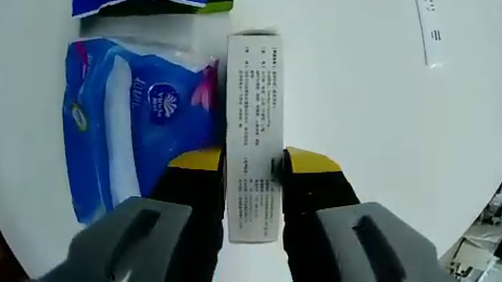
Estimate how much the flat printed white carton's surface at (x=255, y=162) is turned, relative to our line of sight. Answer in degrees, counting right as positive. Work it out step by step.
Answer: Normal (right, down, forward): (0.05, 0.13, -0.99)
Result: 4
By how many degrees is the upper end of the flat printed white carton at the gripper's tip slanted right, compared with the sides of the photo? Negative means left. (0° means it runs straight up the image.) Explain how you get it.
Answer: Ends: upper (x=257, y=30); lower (x=250, y=244)
Result: 2
